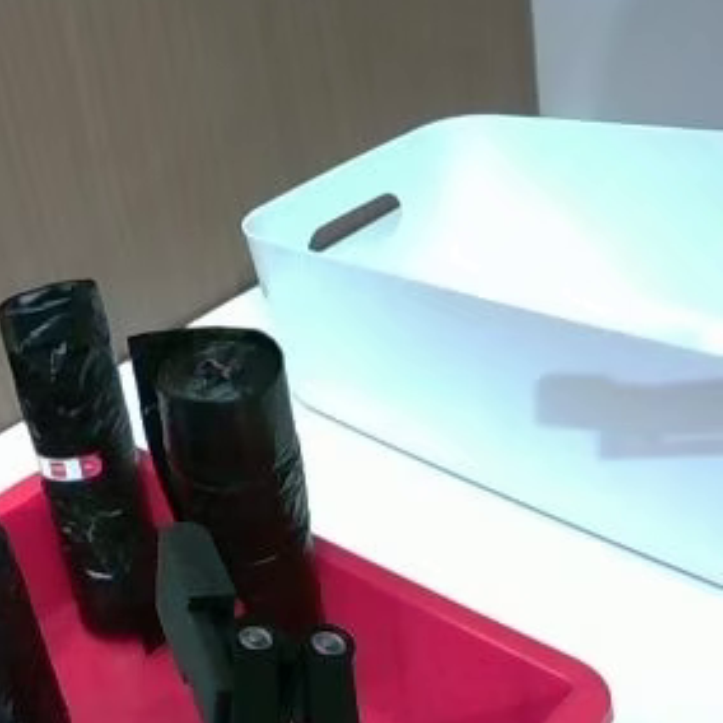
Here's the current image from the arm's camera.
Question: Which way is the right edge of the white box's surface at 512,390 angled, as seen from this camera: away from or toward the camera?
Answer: Toward

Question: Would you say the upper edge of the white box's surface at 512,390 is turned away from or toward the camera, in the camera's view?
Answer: Toward

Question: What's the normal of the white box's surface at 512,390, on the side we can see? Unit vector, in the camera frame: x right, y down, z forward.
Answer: (-0.66, 0.51, -0.55)

